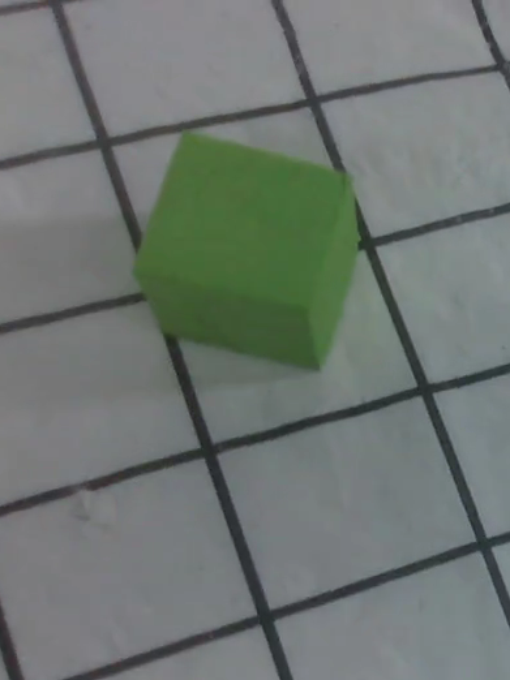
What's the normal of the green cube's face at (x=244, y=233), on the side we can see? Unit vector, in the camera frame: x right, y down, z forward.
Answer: (-0.08, -0.38, -0.92)
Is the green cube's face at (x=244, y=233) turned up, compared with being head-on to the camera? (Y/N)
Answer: Y
